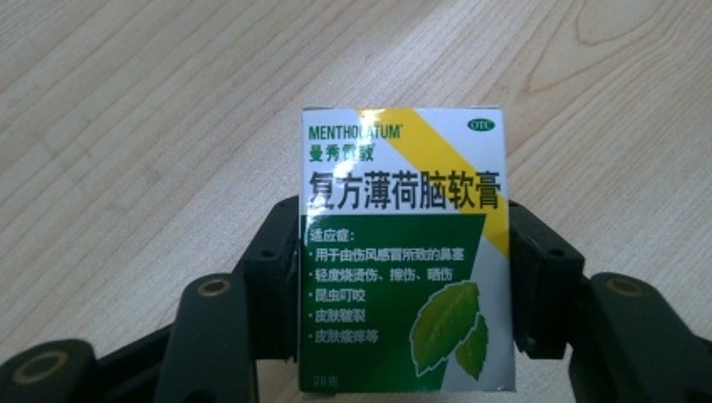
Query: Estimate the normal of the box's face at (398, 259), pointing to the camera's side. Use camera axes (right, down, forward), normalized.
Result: [-0.01, -0.10, -0.99]
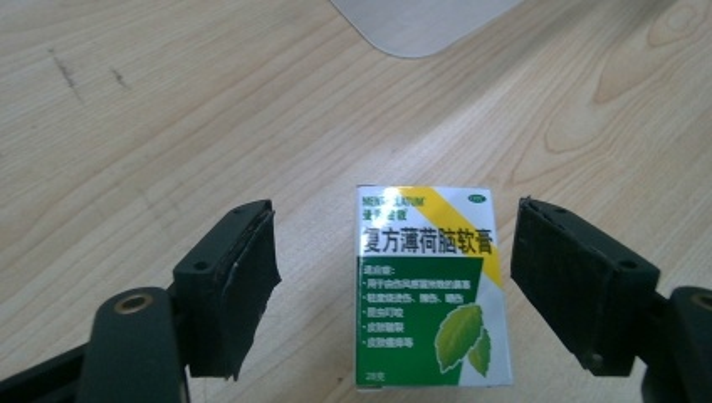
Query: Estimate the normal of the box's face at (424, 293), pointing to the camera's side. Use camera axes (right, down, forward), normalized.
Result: [-0.03, -0.28, -0.96]
